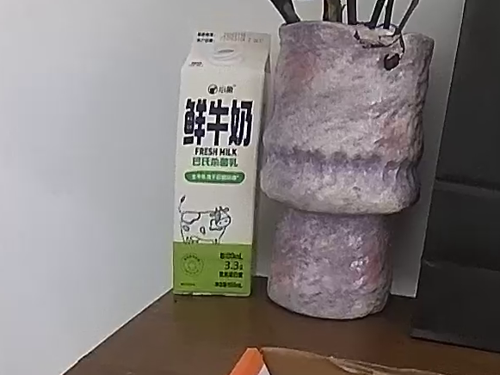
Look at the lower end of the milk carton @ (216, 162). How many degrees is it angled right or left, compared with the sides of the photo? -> 4° left
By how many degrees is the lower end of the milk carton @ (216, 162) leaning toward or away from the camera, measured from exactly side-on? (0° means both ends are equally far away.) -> 7° away
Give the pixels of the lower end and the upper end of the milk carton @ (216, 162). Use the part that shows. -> (211, 295) and (229, 31)
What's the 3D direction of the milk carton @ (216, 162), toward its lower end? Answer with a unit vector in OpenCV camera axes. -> (-0.05, 0.99, 0.16)
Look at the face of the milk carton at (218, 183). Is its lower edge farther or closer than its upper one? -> Farther
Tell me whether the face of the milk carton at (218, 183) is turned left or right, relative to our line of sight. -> Left
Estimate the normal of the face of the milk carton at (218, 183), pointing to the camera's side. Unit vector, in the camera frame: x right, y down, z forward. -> (-0.11, 0.16, -0.98)
